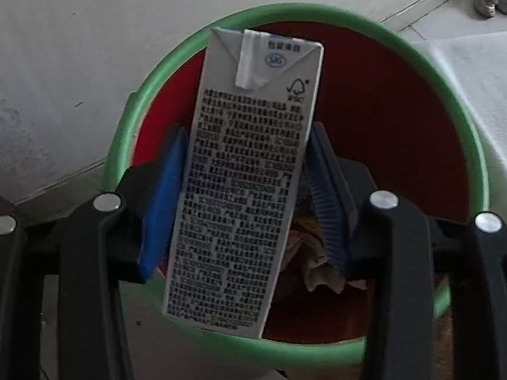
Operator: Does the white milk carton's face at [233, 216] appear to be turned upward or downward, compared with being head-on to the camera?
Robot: Down
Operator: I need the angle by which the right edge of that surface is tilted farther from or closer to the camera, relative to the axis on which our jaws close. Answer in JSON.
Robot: {"direction": "closer", "degrees": 6}
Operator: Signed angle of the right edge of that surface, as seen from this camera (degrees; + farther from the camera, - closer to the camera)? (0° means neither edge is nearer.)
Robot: -7
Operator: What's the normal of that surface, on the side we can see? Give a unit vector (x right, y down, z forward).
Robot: (-0.06, 0.18, -0.98)
